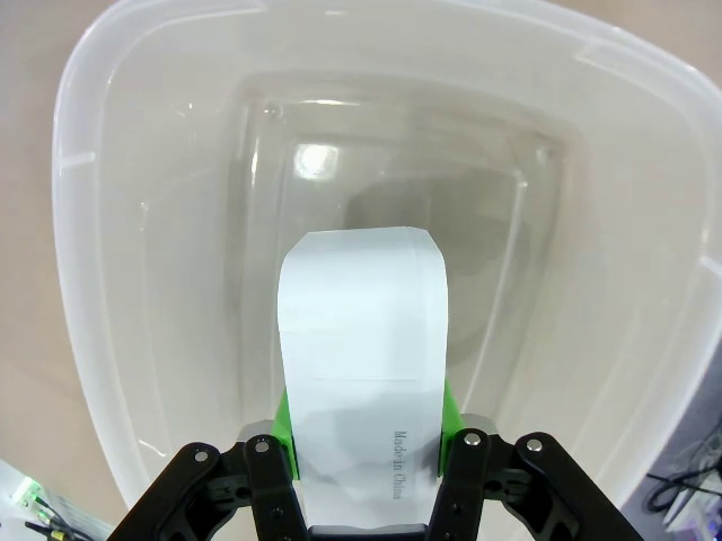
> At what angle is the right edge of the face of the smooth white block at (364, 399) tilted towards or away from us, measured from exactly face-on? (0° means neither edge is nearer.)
Towards by 1°.
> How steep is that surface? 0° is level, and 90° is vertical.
10°.
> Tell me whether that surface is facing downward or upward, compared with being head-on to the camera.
Down.
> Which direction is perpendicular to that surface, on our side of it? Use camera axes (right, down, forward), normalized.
x=-0.02, y=0.23, z=-0.97
